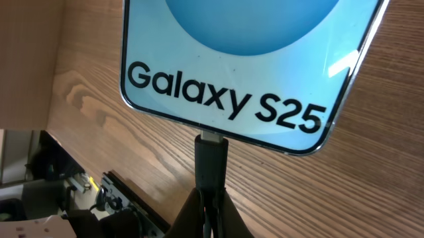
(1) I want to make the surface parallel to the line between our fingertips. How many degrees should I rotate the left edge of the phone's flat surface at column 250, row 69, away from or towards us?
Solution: Turn it towards us by 13°.
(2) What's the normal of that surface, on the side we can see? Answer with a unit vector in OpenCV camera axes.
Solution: [-0.23, 0.24, -0.94]
